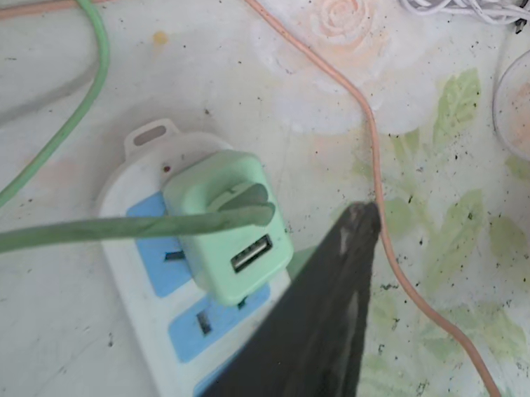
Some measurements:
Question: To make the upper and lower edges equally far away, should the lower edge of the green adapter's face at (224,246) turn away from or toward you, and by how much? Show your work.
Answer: Normal (right, down, forward): x=0.29, y=0.15, z=-0.94
Result: Turn it toward me by 12°.

